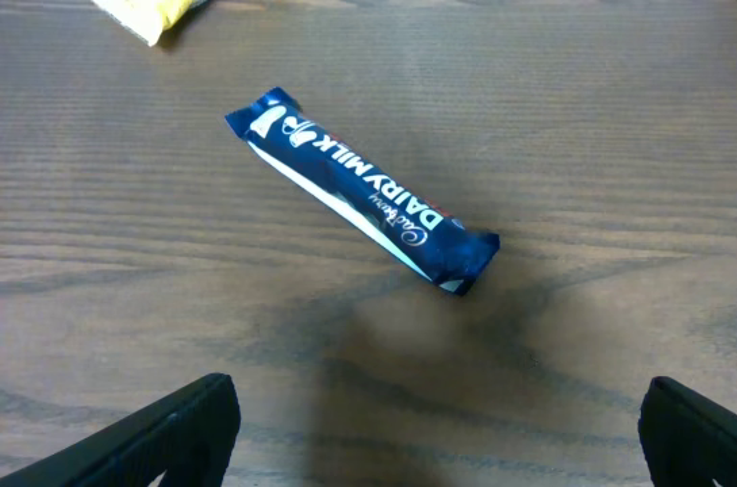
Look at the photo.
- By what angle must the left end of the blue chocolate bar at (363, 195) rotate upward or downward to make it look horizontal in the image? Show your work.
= Ends: left (236, 102); right (476, 278)
Result: Turn it 36 degrees down
